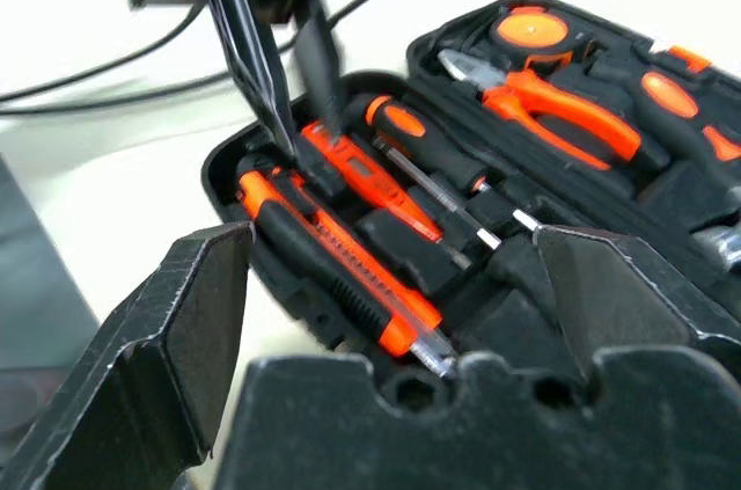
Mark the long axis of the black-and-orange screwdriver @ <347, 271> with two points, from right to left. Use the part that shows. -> <452, 371> and <245, 172>
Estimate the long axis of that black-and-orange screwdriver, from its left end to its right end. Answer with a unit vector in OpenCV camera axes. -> [0.69, 0.62, -0.38]
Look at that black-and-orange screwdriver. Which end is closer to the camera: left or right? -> right
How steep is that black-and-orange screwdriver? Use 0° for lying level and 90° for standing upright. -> 2 degrees
